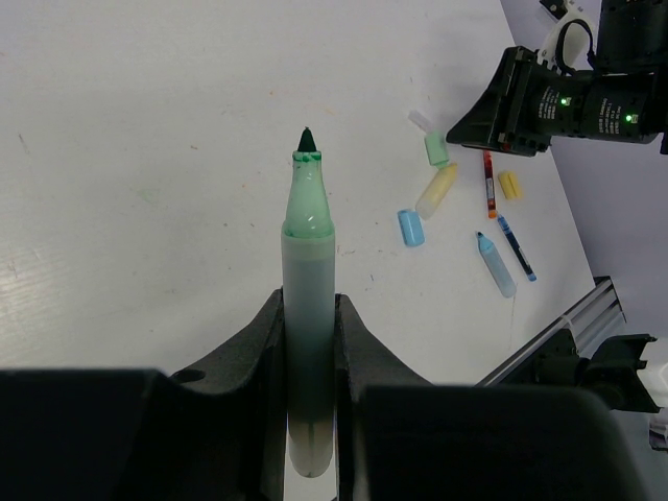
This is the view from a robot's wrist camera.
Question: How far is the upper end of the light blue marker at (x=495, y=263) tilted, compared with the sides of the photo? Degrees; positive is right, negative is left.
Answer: -28

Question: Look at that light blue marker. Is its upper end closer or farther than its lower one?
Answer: closer

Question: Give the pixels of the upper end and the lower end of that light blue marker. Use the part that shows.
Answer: (x=478, y=231) and (x=512, y=296)

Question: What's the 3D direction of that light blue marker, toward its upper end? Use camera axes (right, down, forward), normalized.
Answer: x=-0.52, y=-0.83, z=-0.18

